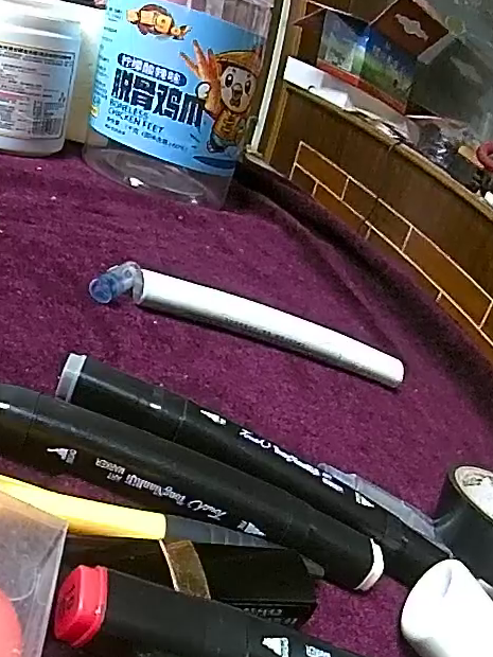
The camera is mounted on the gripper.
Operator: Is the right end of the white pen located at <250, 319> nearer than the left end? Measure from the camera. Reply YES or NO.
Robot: NO
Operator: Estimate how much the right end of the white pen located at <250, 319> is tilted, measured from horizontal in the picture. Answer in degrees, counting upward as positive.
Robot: -19
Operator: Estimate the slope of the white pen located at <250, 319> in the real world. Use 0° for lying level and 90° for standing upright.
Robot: 0 deg.
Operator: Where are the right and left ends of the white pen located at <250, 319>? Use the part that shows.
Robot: <403, 381> and <90, 274>
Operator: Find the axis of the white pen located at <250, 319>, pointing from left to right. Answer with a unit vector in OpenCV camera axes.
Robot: [0.85, 0.22, 0.48]
